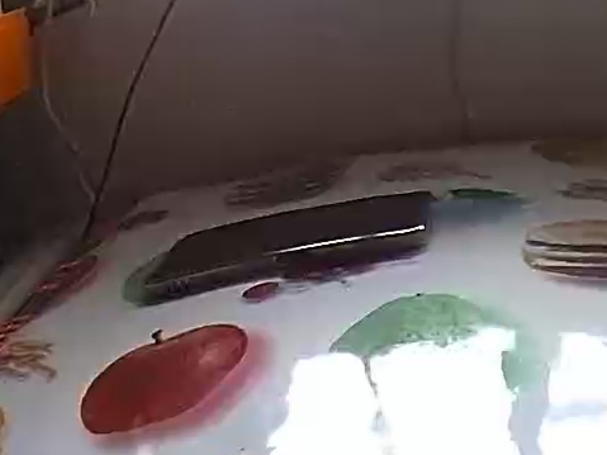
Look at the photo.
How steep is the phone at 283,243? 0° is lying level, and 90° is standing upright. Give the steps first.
Ends: right 432,220; left 136,279
Axis, left to right (right, down, forward): [0.97, -0.12, -0.22]
Up: [-0.19, -0.92, -0.33]
Result: 0°
